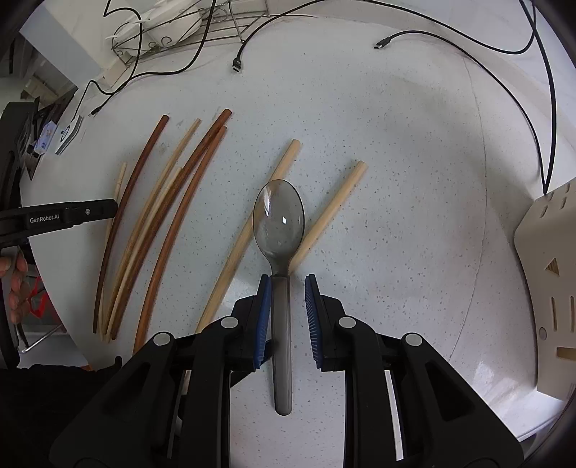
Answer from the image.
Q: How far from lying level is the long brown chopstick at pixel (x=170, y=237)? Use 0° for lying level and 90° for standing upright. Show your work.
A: Ends: lower (x=137, y=354); upper (x=225, y=126)
Axis, upper to lower (right, down, forward): (-0.37, 0.92, -0.12)
Up: (-0.16, -0.19, -0.97)
Result: 0°
